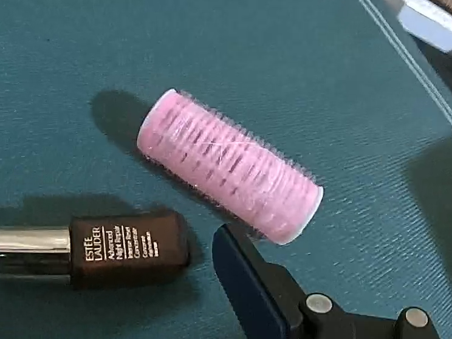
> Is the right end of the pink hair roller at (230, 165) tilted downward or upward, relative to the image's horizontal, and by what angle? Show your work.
Ends: right (309, 223); left (150, 109)
Result: downward by 36°
